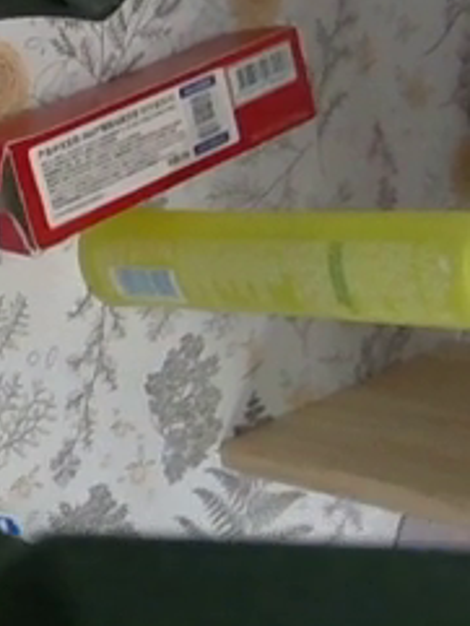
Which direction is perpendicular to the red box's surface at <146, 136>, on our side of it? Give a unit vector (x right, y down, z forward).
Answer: (0.77, 0.07, -0.63)
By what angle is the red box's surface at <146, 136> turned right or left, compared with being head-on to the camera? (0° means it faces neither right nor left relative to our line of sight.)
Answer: 47° right
